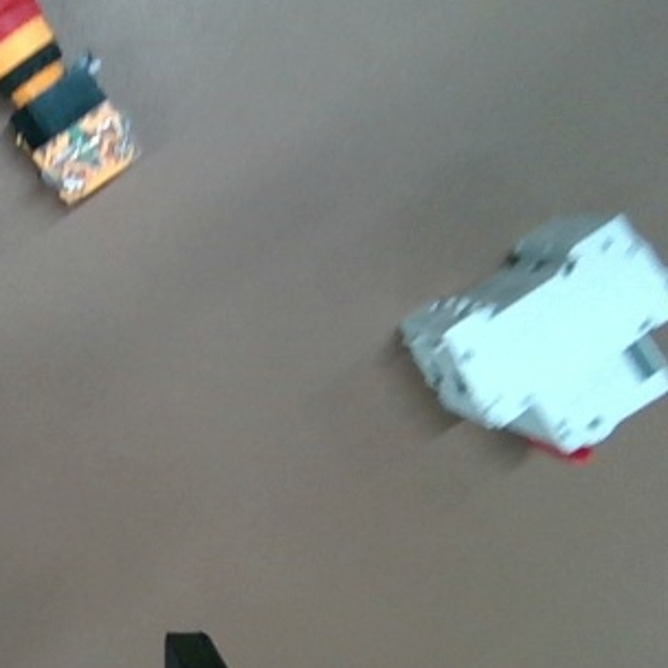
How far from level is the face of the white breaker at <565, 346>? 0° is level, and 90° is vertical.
1 degree
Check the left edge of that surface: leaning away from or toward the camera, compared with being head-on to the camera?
toward the camera
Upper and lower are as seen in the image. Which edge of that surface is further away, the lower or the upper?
the lower edge
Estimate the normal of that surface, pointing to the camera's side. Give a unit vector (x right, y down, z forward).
x=0.37, y=0.13, z=-0.92
